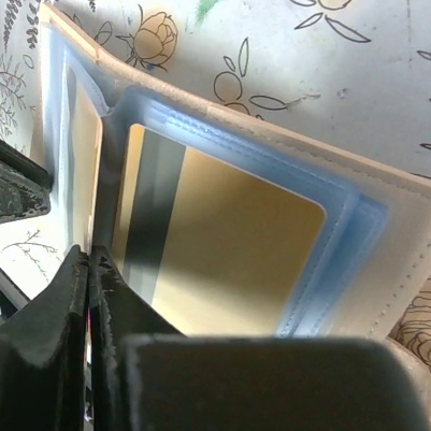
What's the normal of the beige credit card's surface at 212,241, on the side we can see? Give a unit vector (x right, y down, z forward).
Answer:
[-0.44, 0.37, -0.82]
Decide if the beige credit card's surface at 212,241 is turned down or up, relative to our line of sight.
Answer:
Down.
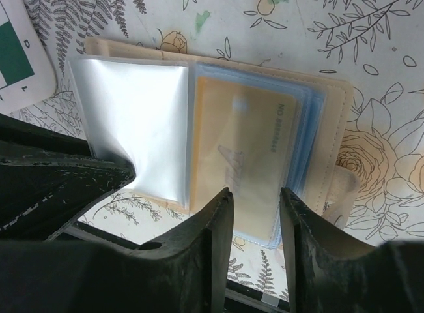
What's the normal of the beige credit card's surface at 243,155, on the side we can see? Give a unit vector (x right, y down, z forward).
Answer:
[-0.45, 0.34, -0.83]
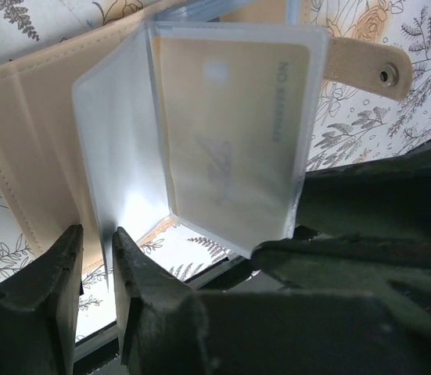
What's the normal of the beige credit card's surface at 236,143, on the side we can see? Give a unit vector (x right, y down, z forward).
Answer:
[-0.60, 0.45, -0.67]
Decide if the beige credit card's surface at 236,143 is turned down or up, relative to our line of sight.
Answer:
Down.
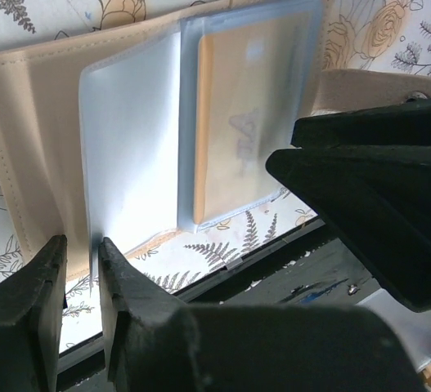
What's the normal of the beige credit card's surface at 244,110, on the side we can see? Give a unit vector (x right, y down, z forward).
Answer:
[0.69, 0.42, -0.59]
